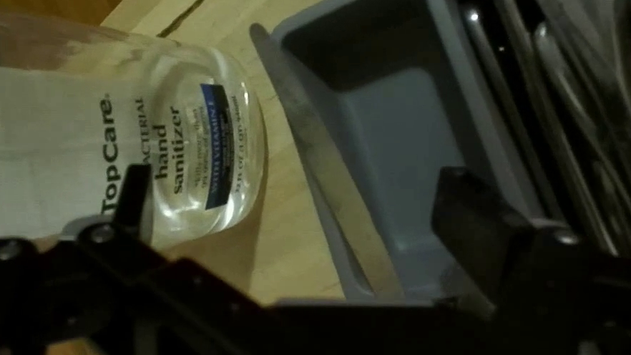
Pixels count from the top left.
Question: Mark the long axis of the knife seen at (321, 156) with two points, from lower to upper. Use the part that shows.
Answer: (393, 301) and (255, 23)

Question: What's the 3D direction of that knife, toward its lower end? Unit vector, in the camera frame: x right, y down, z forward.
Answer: (0.43, 0.91, -0.01)

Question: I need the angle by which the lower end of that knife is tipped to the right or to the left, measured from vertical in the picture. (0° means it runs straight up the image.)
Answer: 26 degrees right

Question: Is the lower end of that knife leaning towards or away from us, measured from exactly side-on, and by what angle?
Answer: 3 degrees towards

